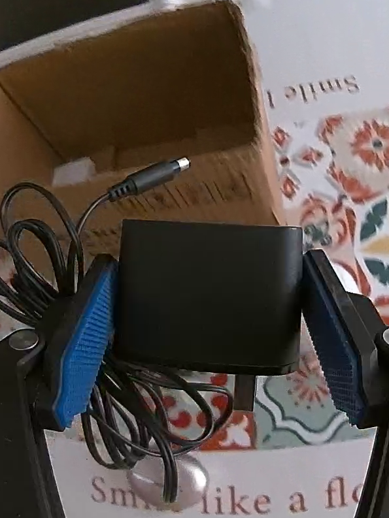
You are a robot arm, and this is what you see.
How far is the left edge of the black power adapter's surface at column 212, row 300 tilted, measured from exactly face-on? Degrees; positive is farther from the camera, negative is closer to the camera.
7
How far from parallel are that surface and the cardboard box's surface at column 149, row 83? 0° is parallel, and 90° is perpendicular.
68 degrees.
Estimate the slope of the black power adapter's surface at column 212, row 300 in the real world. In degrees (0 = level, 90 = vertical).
20 degrees.
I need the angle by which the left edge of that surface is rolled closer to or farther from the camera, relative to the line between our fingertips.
7 degrees farther.
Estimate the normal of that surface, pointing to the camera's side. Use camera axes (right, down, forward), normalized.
(-0.16, -0.03, -0.99)
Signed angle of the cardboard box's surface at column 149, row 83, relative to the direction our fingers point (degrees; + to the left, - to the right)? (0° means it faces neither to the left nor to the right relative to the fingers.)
-3
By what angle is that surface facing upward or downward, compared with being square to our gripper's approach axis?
37 degrees down.
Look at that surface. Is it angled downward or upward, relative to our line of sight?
Down.
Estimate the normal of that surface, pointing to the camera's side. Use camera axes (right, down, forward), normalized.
(0.03, 0.91, -0.41)
